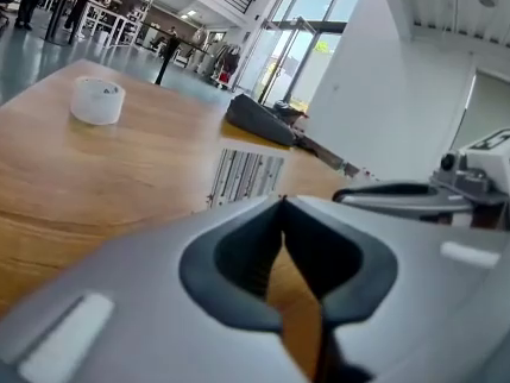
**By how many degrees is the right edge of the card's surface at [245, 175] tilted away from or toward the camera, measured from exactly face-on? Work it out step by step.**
Normal (right, down, forward): [0.56, 0.44, -0.70]
Result: Away by 34 deg

